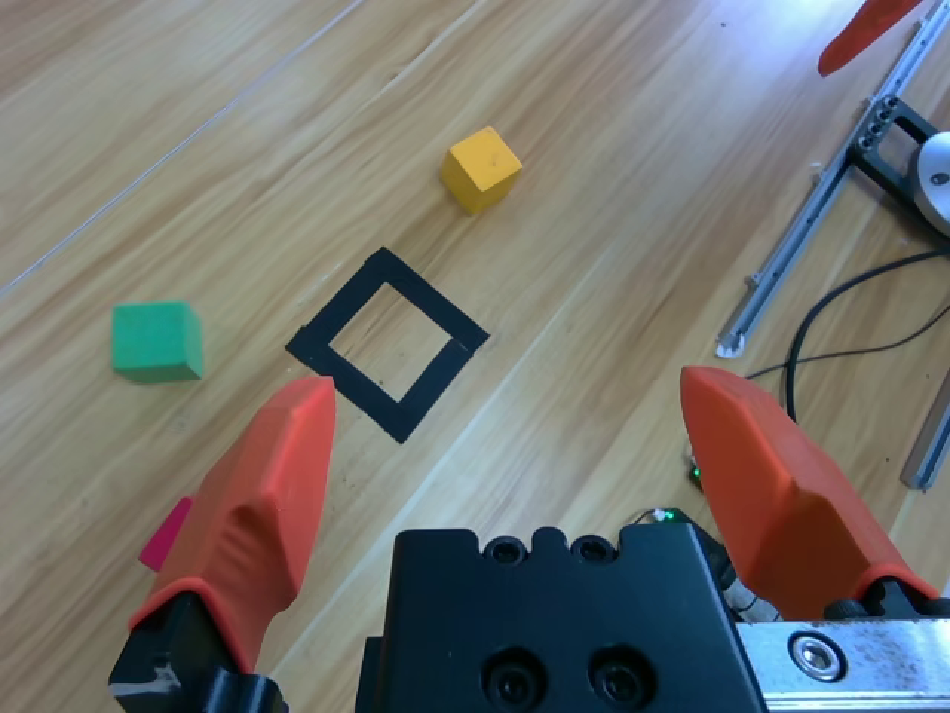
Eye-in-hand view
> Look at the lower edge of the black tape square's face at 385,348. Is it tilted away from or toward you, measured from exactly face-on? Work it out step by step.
Normal (right, down, forward): (0.21, -0.24, -0.95)
Result: toward
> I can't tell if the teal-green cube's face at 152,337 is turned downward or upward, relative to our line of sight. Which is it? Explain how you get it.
Normal (right, down, forward): (0.19, -0.24, -0.95)
Result: up
